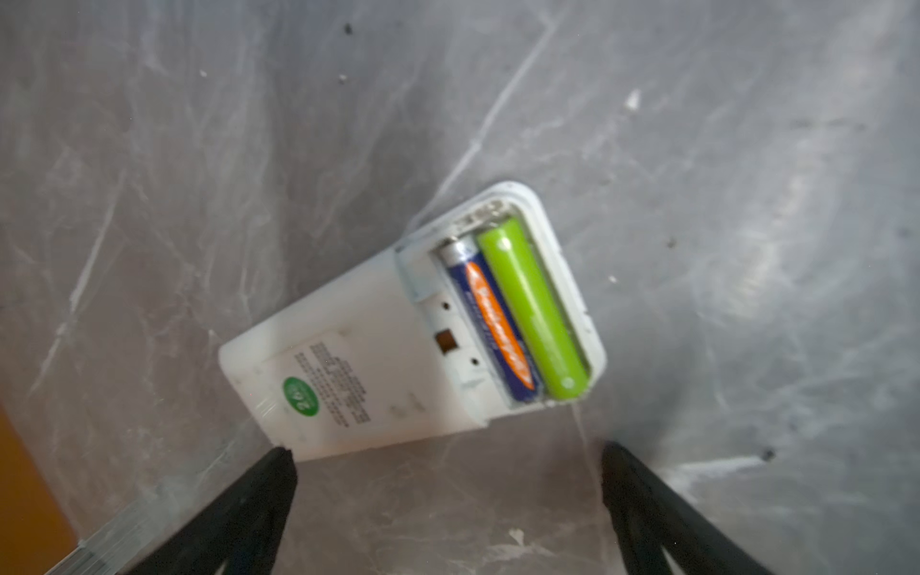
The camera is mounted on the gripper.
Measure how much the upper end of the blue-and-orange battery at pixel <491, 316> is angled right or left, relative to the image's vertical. left by 26°
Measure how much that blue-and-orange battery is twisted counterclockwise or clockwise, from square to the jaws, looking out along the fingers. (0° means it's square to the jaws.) counterclockwise by 28°
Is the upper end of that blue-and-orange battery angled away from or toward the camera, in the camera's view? toward
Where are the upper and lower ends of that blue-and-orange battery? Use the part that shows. <453, 237> and <532, 400>
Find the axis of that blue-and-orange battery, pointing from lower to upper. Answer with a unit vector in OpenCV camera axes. x=-0.46, y=-0.86, z=-0.25
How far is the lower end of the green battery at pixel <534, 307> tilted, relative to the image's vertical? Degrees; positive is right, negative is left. 24
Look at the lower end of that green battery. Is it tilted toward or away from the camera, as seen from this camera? away
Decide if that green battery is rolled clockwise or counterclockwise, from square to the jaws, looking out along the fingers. counterclockwise
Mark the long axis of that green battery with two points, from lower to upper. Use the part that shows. <574, 398> and <497, 223>
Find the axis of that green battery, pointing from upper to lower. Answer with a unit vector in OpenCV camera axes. x=0.45, y=0.86, z=0.24
